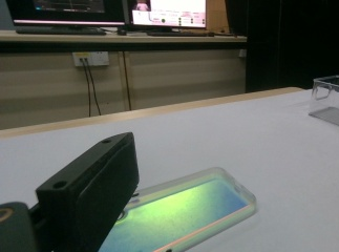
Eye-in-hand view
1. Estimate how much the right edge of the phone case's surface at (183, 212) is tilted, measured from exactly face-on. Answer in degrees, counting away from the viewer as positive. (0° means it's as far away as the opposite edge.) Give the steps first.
Normal (right, down, forward): [-0.05, -0.91, -0.42]
Result: -4
